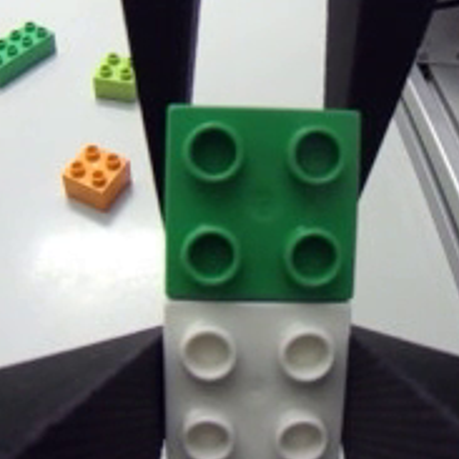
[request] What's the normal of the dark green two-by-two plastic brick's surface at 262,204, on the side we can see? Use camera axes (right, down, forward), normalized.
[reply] [-0.02, 0.03, -1.00]
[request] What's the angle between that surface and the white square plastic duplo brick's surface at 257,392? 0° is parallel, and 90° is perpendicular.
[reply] 3 degrees
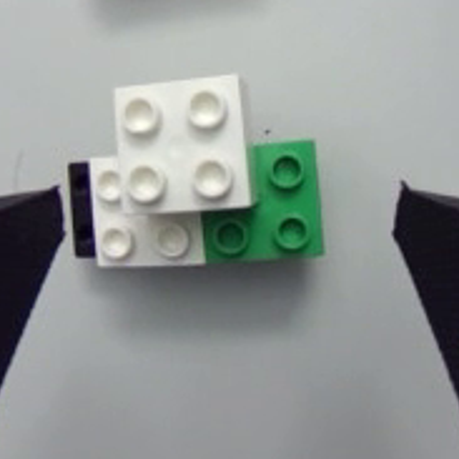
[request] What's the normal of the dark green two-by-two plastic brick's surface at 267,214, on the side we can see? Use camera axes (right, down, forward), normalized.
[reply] [-0.11, 0.07, -0.99]
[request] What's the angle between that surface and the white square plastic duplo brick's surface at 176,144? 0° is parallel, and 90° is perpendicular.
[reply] 2 degrees
